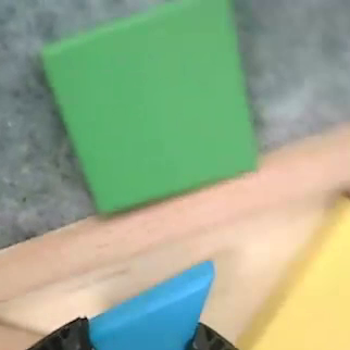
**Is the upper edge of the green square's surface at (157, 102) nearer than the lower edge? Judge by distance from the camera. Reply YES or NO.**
YES

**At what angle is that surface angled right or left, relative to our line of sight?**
right by 1 degree

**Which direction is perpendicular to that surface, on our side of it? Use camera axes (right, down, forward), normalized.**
(0.06, 0.33, -0.94)

